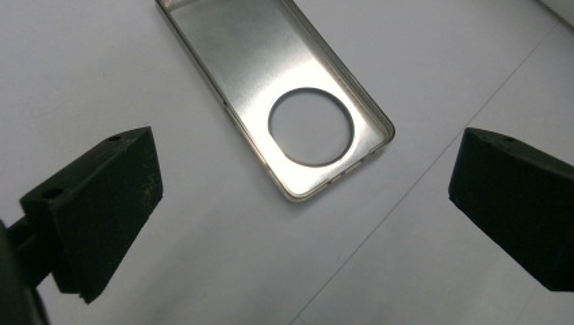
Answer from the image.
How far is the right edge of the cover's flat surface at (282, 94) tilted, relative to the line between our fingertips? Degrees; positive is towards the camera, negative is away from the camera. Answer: -9
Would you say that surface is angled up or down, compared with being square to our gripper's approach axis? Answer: up
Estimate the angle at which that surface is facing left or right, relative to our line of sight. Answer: 9° right
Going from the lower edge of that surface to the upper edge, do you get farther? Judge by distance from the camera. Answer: yes
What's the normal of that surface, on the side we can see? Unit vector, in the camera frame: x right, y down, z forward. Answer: [0.15, -0.28, -0.95]
